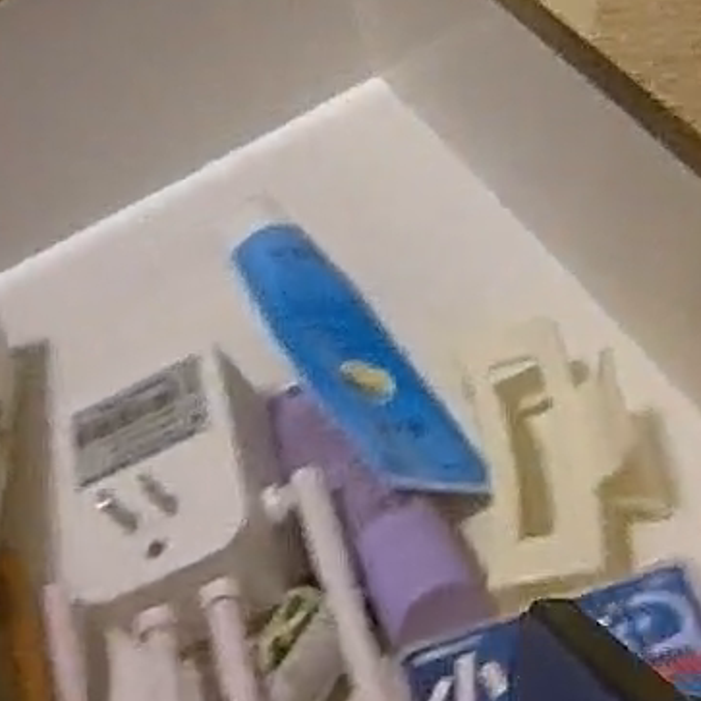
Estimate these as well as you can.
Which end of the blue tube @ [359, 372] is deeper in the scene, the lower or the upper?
the upper end
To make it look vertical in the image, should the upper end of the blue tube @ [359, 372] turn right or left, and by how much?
turn it right by 38 degrees
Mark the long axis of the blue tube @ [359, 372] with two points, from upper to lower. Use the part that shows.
[249, 234] and [469, 511]
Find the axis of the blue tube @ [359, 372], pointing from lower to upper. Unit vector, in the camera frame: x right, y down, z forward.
x=-0.52, y=-0.65, z=0.55
